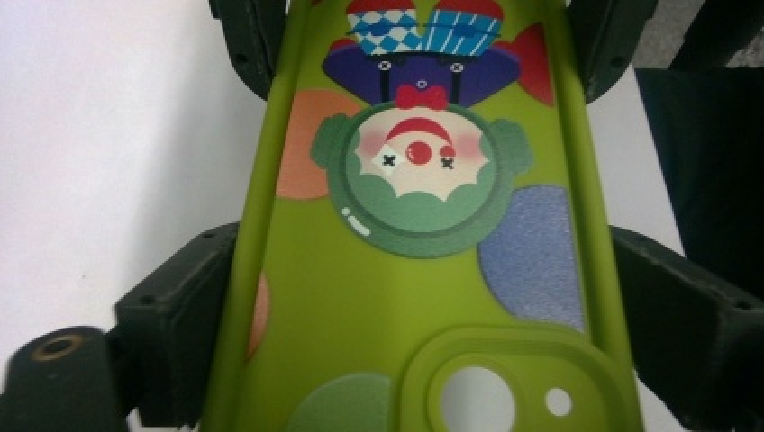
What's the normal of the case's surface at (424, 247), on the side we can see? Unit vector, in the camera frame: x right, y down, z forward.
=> [-0.03, -0.37, -0.93]
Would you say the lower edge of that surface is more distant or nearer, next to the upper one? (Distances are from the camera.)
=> Nearer
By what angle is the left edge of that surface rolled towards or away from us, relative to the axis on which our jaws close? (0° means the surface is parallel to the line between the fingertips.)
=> 2° away
